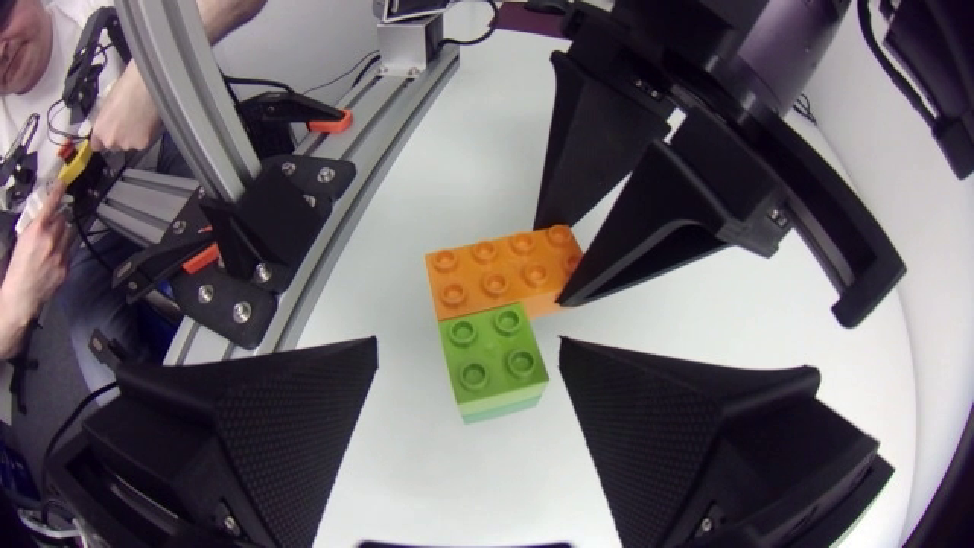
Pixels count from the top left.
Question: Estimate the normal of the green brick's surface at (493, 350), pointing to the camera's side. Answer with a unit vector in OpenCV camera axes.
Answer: (-0.01, -0.56, -0.83)

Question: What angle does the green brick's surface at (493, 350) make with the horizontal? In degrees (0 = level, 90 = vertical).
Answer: 5 degrees

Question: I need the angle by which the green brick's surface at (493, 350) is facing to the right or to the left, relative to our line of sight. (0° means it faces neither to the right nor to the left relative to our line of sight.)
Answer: 0 degrees

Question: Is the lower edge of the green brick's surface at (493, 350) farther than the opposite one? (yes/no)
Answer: No

